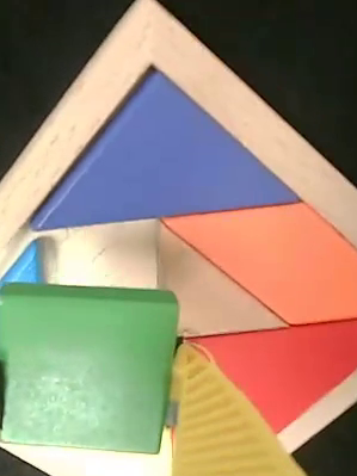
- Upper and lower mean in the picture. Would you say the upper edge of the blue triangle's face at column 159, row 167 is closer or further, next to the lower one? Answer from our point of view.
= Closer
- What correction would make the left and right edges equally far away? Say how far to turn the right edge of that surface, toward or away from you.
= Turn it toward me by 10°
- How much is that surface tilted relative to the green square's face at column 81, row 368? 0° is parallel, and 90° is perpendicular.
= 15°
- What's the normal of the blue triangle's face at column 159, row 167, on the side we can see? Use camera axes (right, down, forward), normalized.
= x=0.19, y=0.41, z=-0.89
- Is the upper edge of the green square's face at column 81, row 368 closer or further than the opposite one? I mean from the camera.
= Closer
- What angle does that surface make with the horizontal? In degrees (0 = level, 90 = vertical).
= 13°
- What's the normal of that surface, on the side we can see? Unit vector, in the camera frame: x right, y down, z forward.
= x=0.16, y=0.17, z=-0.97
